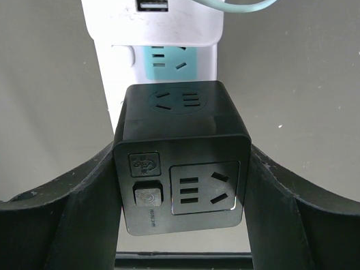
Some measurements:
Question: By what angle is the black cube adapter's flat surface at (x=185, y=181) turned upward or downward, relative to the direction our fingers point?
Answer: 23 degrees upward

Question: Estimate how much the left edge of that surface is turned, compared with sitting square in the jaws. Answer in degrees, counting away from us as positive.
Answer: -5

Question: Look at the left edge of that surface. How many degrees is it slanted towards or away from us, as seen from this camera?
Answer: 6 degrees towards us

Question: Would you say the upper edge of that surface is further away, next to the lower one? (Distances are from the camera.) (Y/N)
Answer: N

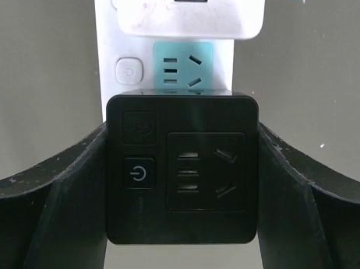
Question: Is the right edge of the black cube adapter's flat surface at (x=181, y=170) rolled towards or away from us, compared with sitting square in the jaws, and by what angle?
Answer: 0 degrees

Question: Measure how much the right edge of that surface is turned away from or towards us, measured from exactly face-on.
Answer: 1 degree towards us

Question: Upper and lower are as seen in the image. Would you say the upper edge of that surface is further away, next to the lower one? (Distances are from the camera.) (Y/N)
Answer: N

